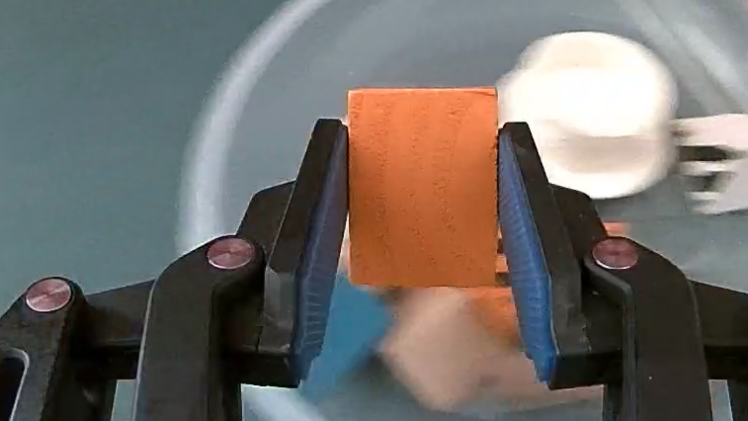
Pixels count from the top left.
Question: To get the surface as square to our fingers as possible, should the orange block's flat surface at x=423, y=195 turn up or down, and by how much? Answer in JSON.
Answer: {"turn": "down", "degrees": 24}

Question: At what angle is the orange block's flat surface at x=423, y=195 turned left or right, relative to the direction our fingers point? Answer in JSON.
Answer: {"direction": "left", "degrees": 5}

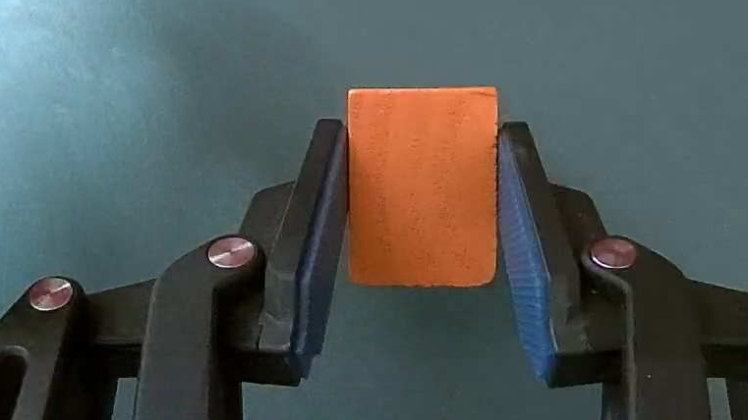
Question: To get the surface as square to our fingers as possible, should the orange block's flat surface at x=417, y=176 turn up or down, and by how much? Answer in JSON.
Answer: {"turn": "down", "degrees": 30}

